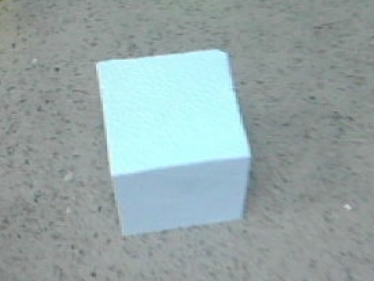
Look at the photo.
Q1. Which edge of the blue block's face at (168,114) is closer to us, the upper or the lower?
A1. the lower edge

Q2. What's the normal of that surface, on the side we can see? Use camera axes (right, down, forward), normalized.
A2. [0.01, -0.54, -0.84]

